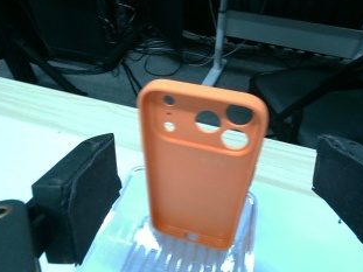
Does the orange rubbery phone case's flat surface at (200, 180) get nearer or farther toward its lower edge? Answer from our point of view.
Farther
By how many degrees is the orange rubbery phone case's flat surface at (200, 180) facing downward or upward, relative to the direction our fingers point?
20 degrees down
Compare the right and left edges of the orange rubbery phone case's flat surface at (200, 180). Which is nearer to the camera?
Right
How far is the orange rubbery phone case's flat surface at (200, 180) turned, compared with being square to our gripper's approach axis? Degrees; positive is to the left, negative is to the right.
16
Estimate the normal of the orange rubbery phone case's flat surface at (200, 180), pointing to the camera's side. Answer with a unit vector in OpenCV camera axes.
(-0.30, 0.60, -0.74)
